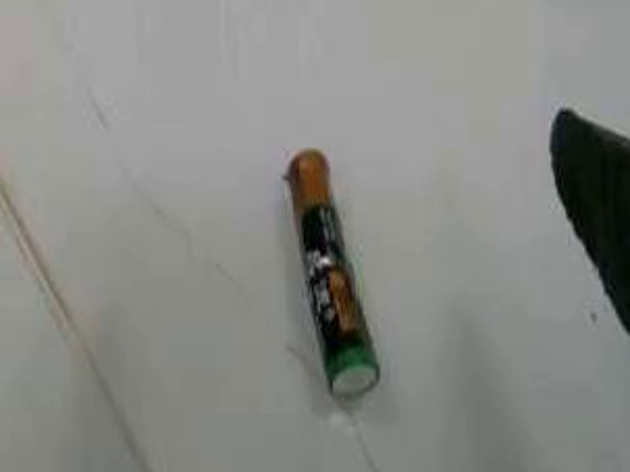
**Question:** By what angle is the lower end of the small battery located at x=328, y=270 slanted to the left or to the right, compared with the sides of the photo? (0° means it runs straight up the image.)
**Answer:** 13 deg to the right

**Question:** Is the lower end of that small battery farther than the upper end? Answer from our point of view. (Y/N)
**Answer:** N

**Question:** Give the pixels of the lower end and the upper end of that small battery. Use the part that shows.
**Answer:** x=357, y=396 and x=300, y=151

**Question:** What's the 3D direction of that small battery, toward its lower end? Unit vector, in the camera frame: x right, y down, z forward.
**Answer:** [0.22, 0.77, -0.60]

